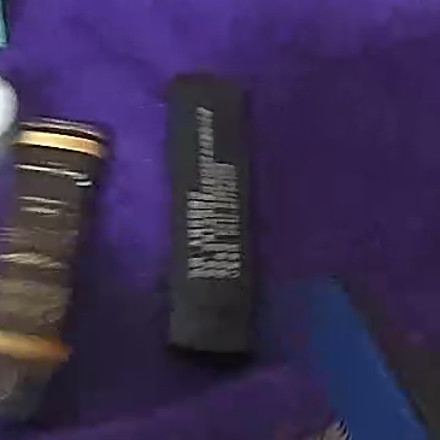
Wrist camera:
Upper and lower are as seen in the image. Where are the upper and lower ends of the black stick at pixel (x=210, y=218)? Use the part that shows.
(x=206, y=75) and (x=211, y=361)

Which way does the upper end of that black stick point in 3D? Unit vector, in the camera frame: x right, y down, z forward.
(-0.03, -0.92, 0.40)

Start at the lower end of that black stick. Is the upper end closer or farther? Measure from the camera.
Farther.

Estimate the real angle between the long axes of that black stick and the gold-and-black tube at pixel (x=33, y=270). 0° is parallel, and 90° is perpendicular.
5°.

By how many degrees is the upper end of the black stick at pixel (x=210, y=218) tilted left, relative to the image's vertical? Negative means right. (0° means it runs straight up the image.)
1

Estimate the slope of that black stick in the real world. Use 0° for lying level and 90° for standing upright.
1°.

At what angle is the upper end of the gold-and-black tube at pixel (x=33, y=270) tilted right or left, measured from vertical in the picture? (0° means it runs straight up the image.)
11° right.

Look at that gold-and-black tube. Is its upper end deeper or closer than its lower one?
Deeper.

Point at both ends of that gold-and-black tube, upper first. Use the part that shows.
(x=63, y=118) and (x=4, y=421)

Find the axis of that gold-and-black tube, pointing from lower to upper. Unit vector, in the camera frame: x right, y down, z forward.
(0.07, -0.91, 0.41)

